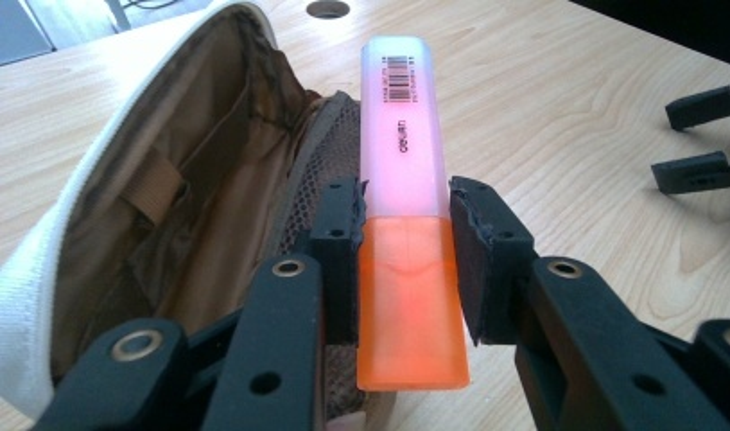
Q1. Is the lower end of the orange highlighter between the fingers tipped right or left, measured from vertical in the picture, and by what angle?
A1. 2° right

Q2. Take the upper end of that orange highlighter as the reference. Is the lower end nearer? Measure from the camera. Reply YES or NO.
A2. YES

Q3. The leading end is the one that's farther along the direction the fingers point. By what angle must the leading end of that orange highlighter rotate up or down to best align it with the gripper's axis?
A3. turn it 43° down

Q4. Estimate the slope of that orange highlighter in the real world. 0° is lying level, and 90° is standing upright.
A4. 9°

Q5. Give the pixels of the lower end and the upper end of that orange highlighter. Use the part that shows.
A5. (412, 389) and (397, 35)

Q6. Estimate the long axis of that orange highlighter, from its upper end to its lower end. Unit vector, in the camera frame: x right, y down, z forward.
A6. [-0.02, 0.87, -0.50]

